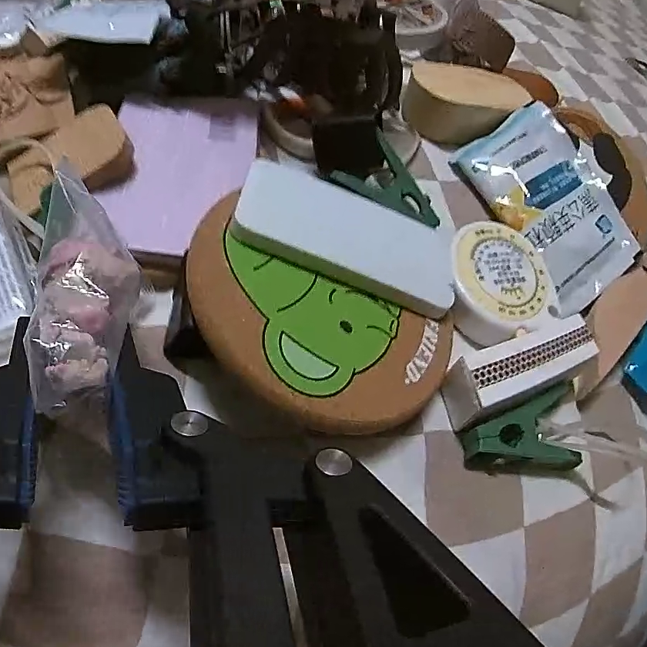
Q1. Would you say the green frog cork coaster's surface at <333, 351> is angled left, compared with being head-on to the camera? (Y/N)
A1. N

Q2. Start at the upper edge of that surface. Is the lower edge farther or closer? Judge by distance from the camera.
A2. Closer.

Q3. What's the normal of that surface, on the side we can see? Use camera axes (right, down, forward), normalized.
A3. [0.42, -0.50, -0.76]

